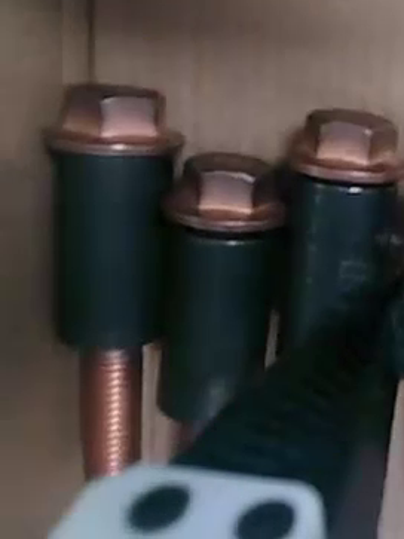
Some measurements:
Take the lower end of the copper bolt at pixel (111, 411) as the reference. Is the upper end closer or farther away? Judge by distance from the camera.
Closer
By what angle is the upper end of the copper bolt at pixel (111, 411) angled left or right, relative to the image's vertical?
1 deg right
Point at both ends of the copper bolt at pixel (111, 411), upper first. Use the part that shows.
(113, 349) and (110, 475)
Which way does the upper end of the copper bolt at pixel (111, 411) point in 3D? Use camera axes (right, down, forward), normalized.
x=0.01, y=-0.98, z=-0.21
